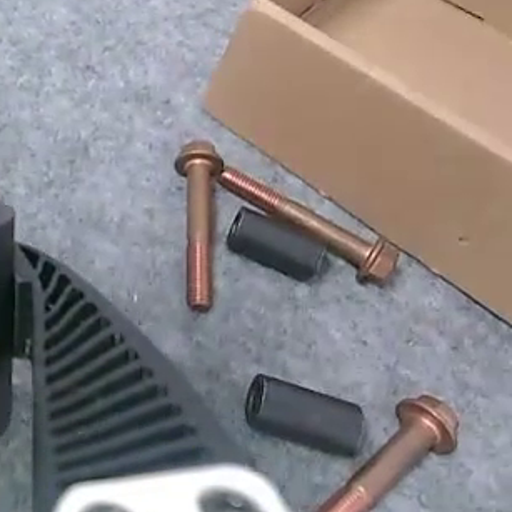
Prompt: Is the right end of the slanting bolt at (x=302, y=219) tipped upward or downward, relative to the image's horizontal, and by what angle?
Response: 30° down

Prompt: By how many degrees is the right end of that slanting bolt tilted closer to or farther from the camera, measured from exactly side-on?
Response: 4° closer

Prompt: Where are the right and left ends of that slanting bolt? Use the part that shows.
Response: (x=393, y=271) and (x=220, y=172)

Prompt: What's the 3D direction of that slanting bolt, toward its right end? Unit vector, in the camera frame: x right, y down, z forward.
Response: [0.85, 0.53, -0.08]

